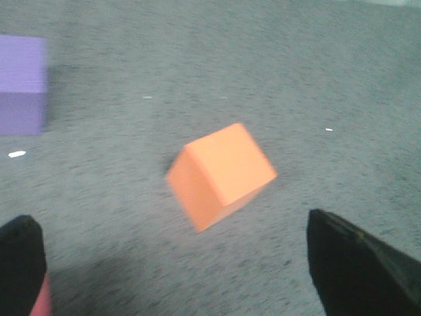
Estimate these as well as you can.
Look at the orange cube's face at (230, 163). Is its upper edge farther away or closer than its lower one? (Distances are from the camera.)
farther away
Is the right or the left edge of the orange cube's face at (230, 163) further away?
right
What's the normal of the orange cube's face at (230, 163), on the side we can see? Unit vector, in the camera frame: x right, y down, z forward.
[0.36, -0.49, -0.79]
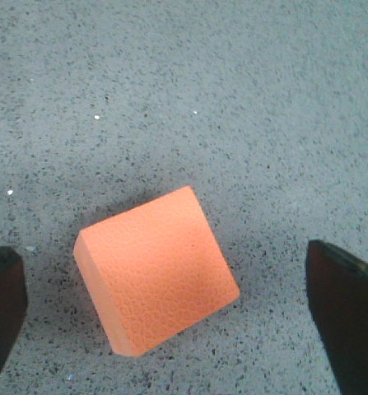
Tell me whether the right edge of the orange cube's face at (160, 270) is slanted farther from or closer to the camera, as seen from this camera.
farther
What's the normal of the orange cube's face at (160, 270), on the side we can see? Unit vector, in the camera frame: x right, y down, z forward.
[0.30, -0.31, -0.90]
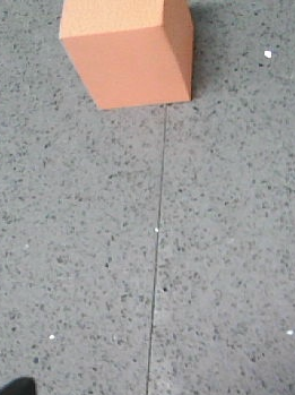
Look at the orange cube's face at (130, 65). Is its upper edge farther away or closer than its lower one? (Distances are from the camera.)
closer
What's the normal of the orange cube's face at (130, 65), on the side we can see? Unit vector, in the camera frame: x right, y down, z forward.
[-0.05, 0.87, -0.50]
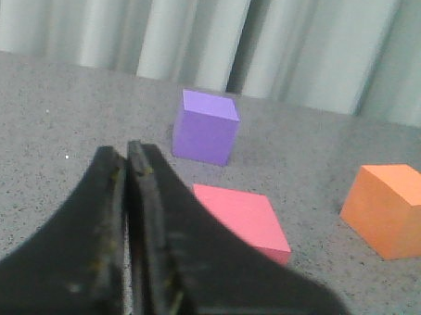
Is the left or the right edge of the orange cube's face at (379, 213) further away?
left
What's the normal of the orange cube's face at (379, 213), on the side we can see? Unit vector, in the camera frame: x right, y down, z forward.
[-0.86, 0.04, -0.50]
